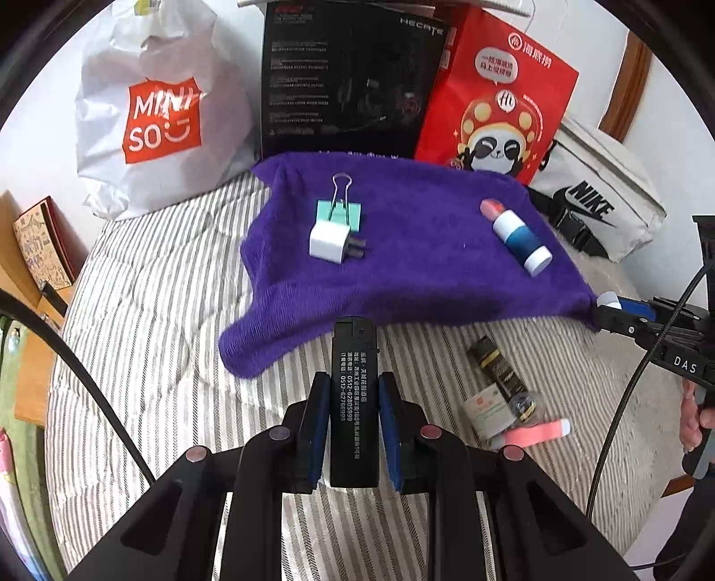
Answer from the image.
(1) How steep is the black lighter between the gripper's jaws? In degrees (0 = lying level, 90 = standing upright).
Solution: 8°.
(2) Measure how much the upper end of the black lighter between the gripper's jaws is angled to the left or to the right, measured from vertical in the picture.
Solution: Right by 1°.
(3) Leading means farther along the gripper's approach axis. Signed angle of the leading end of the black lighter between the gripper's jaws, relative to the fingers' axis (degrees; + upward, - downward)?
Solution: 49
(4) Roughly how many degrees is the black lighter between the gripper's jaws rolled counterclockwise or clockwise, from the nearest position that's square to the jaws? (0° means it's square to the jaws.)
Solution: CW by 1°.
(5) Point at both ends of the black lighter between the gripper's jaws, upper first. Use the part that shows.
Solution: (355, 316) and (353, 487)
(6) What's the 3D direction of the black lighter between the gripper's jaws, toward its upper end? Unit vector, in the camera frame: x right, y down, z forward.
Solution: [0.01, -0.86, 0.50]
